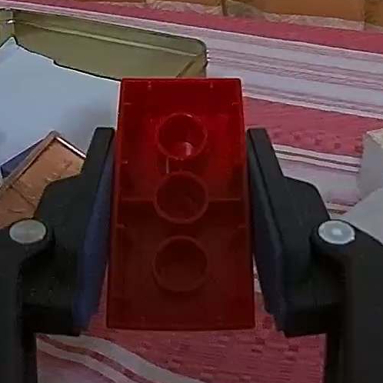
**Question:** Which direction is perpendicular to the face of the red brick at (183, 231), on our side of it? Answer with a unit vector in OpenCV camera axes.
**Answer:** (0.00, -0.22, -0.97)

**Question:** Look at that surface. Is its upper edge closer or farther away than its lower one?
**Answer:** farther away

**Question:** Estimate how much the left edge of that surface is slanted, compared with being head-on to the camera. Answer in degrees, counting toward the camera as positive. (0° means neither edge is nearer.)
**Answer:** -1

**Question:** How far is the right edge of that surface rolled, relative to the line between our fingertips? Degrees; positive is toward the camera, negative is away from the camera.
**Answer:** 2

